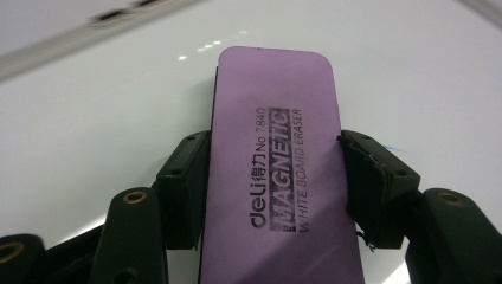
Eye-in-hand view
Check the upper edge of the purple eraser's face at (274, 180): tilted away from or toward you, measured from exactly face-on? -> away
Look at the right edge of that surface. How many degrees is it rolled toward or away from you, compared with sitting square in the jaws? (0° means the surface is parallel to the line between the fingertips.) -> 6 deg away
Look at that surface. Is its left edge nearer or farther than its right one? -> nearer
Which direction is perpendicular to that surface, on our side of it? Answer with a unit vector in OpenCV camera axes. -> [0.10, -0.40, -0.91]
